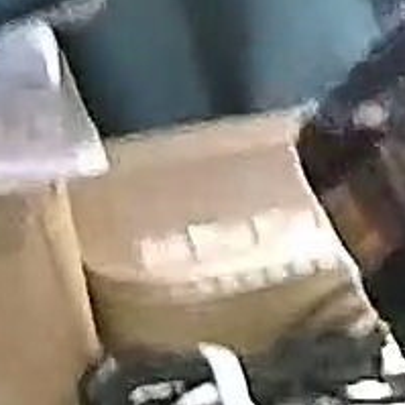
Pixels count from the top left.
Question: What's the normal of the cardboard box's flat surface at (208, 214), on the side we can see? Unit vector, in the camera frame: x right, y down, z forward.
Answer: (-0.09, -0.86, -0.50)

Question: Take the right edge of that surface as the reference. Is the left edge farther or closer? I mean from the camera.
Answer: Farther

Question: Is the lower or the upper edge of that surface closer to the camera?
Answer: The lower edge

